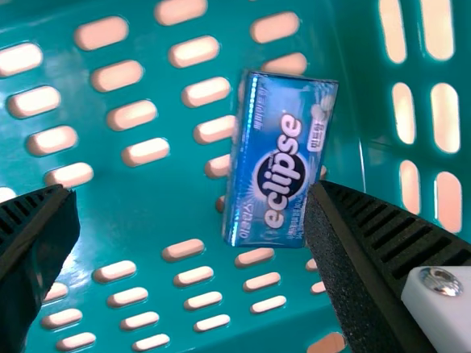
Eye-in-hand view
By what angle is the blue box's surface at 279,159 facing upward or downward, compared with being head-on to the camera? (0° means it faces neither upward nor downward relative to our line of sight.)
17 degrees downward
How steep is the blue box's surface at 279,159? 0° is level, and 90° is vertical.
3 degrees
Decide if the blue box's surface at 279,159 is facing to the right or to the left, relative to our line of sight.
To the right
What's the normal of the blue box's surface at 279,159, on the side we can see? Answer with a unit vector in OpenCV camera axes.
(0.14, 0.33, -0.93)
